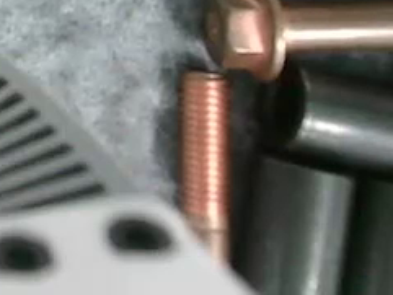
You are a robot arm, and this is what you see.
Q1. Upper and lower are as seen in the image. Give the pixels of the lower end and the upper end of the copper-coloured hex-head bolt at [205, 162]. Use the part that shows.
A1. [209, 259] and [201, 72]

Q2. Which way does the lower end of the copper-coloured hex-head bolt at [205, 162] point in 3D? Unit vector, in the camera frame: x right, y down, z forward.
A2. (-0.02, 0.98, 0.18)

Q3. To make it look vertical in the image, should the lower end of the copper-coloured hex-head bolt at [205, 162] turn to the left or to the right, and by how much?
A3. turn it 2 deg left

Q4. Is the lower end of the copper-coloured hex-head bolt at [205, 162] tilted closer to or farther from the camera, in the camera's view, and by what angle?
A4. 11 deg farther

